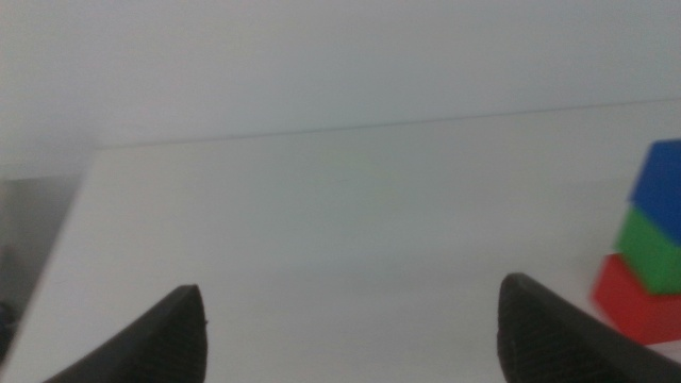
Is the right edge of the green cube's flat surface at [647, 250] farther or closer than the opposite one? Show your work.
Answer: Normal (right, down, forward): (-0.99, 0.06, -0.09)
Result: Closer
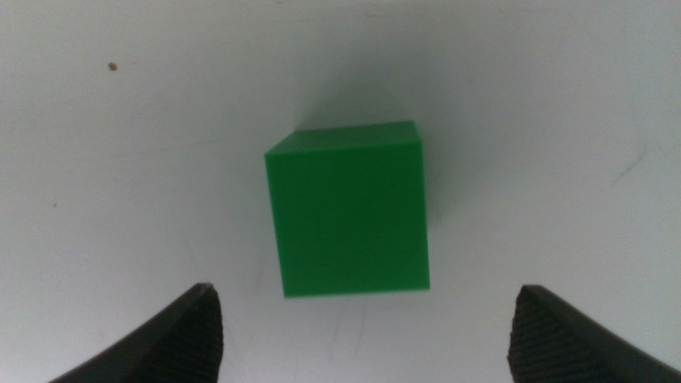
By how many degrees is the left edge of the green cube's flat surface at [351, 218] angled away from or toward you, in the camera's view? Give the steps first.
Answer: Normal (right, down, forward): (-0.07, 0.30, -0.95)
Result: 3° away
